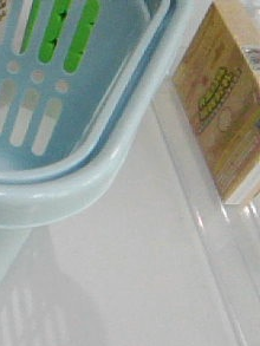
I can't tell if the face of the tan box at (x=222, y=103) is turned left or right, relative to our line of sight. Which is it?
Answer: left
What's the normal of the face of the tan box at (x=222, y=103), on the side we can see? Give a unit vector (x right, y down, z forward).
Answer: x=-0.91, y=-0.05, z=-0.40
